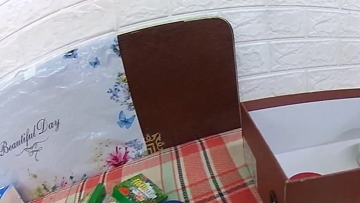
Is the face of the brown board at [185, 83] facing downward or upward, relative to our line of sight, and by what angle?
10 degrees down

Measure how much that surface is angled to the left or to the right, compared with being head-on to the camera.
8 degrees right

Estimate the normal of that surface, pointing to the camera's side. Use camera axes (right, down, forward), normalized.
[0.13, 0.24, -0.96]

